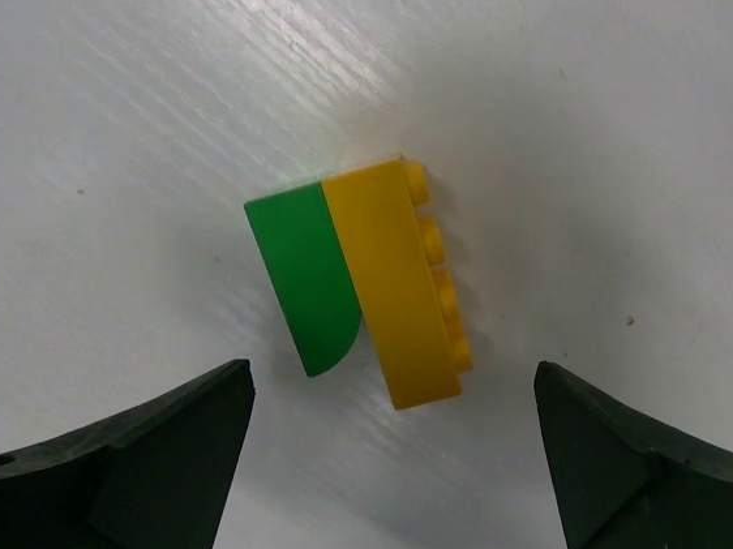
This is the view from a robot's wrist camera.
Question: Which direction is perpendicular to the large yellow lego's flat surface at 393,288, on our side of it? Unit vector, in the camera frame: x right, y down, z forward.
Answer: (-0.02, 0.27, -0.96)

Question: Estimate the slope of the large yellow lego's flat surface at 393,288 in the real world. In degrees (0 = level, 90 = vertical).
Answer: 2 deg

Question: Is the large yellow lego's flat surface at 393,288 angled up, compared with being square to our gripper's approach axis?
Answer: Yes

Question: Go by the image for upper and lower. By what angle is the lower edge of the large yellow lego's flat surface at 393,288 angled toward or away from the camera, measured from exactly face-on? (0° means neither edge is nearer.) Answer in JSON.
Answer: {"direction": "away", "degrees": 17}

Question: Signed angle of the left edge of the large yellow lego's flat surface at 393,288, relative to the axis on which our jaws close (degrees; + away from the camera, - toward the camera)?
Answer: -4

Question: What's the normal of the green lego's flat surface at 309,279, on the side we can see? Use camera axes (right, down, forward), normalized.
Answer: (-0.04, 0.28, -0.96)

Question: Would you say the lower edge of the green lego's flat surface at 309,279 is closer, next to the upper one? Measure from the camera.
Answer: No

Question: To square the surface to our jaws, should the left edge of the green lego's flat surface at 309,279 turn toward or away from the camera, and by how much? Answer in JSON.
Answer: {"turn": "away", "degrees": 3}

